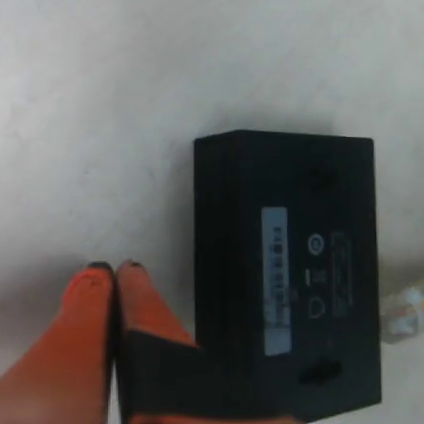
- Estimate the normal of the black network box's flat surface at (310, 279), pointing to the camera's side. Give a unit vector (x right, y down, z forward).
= (0.57, 0.01, -0.82)
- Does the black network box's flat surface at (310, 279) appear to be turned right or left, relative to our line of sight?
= Right
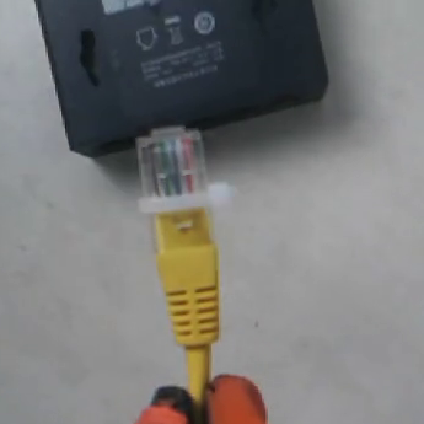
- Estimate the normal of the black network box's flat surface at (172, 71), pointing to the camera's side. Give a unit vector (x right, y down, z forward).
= (-0.10, -0.01, -0.99)
